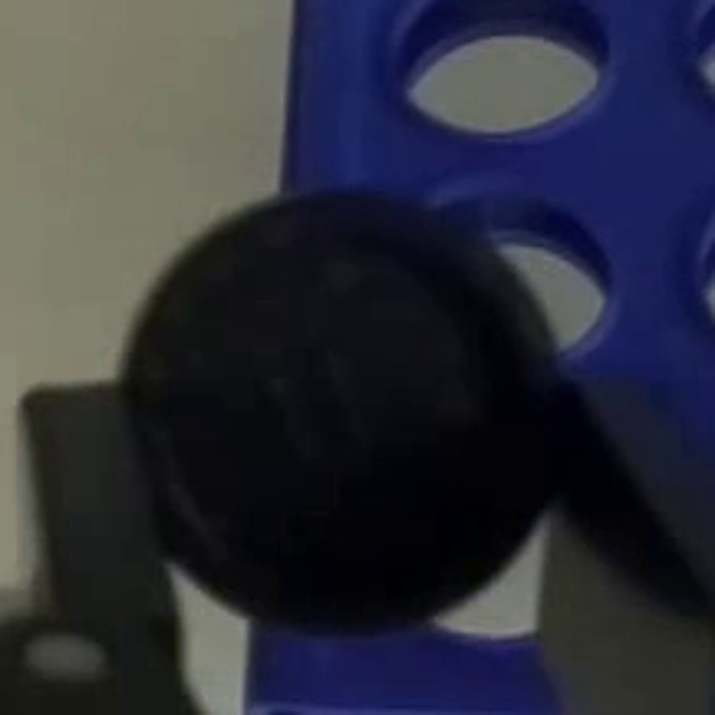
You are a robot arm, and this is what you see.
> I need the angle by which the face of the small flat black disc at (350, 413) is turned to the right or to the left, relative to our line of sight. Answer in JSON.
{"direction": "right", "degrees": 10}
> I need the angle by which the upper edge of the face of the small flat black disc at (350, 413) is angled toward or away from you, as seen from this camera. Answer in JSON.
{"direction": "none", "degrees": 0}
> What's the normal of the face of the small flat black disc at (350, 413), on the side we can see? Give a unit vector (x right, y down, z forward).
(0.18, -0.02, -0.98)
